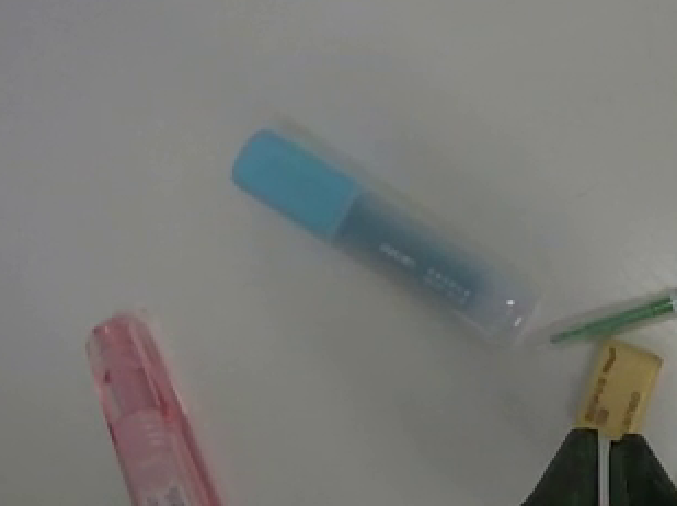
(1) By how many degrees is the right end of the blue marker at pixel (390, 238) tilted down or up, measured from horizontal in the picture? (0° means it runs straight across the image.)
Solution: Down by 31°.
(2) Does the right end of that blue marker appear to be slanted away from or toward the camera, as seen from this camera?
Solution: Toward.
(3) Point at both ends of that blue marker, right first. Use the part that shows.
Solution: (526, 320) and (242, 148)
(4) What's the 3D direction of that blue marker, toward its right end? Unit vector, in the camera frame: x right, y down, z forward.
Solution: x=0.82, y=0.51, z=-0.27
